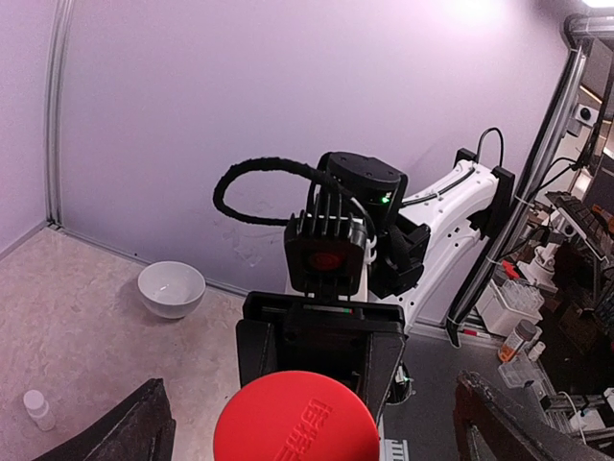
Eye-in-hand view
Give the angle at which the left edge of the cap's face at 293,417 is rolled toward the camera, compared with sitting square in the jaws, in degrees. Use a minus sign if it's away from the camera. -1
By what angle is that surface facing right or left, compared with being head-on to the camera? 4° left
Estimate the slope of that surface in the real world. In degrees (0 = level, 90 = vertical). 30°
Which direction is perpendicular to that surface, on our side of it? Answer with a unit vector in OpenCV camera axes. x=-0.03, y=-0.60, z=-0.80
